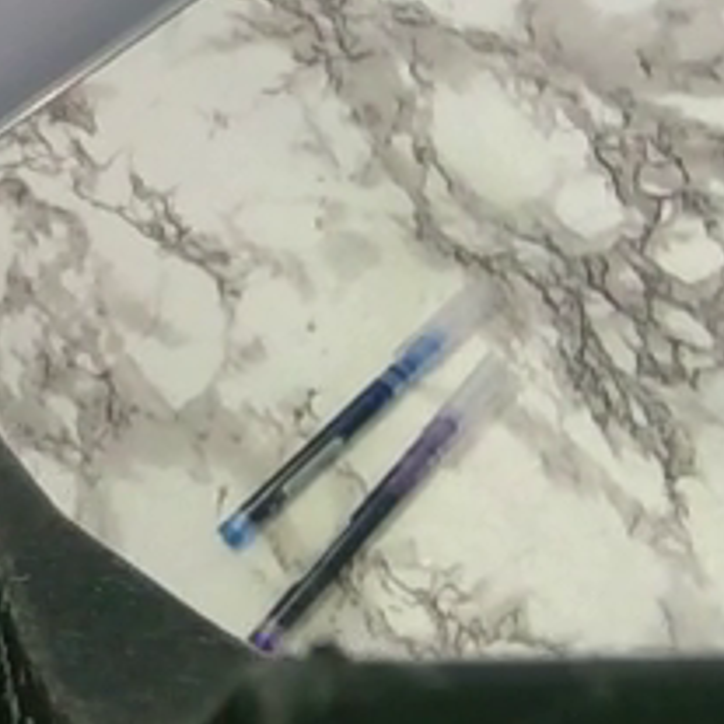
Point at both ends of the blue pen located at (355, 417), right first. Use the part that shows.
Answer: (489, 289) and (225, 540)
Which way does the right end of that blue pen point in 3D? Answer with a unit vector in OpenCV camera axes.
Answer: x=0.67, y=-0.67, z=0.32
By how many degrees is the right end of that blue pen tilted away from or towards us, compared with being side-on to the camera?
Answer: 17 deg away from us
